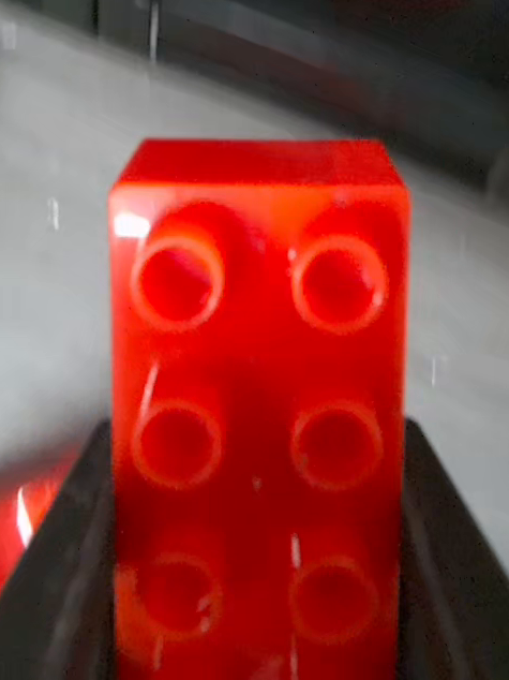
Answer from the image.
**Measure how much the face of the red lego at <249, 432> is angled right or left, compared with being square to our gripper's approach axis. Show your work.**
Normal (right, down, forward): x=-0.04, y=0.37, z=-0.93
Fingers: x=0.03, y=-0.74, z=0.67
Result: left by 1 degree

